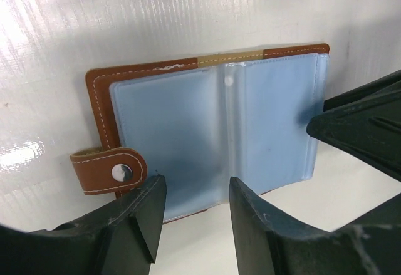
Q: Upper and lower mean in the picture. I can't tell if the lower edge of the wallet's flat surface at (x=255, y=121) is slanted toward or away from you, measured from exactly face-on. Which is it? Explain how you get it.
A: Normal (right, down, forward): [0.35, 0.34, -0.87]
Result: away from me
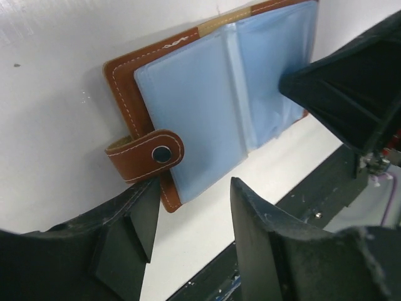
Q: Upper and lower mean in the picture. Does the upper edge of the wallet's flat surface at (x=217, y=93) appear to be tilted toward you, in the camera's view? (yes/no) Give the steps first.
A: Normal (right, down, forward): [0.56, 0.34, -0.75]
Result: yes
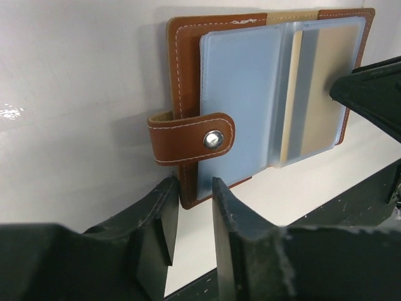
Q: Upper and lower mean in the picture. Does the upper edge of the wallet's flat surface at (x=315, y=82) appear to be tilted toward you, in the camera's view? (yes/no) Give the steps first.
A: Normal (right, down, forward): [0.47, 0.41, -0.78]
Result: yes
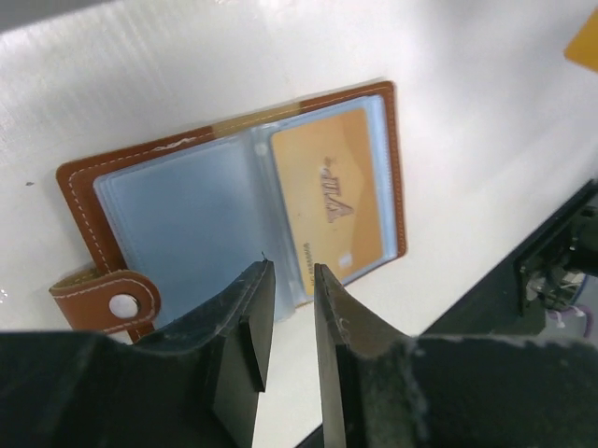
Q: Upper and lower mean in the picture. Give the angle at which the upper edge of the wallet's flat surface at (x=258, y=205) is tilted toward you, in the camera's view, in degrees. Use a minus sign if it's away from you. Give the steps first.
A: Normal (right, down, forward): [0.51, 0.25, -0.82]
Result: 13
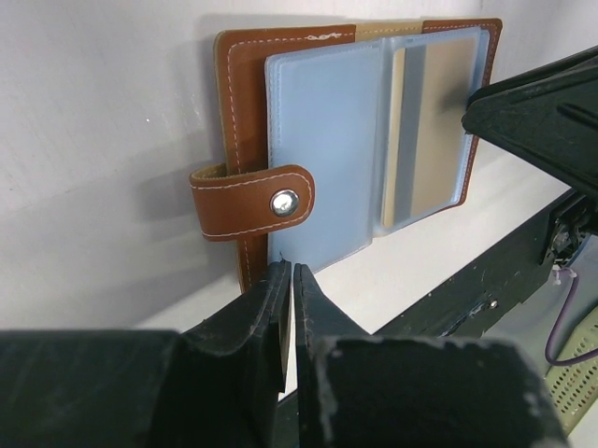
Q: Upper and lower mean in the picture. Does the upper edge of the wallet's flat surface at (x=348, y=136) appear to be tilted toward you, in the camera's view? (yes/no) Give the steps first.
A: Normal (right, down, forward): [0.63, 0.39, -0.67]
Result: yes
